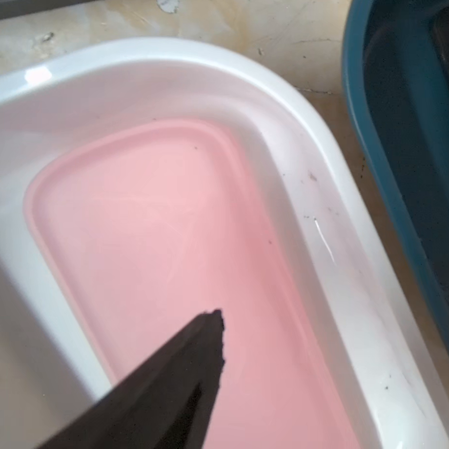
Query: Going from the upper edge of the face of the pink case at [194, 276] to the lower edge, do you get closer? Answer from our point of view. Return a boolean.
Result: False
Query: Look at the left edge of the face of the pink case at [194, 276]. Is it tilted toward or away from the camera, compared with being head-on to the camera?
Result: Away from the camera.
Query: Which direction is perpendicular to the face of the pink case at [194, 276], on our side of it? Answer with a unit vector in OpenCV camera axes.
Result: x=-0.11, y=0.25, z=-0.96
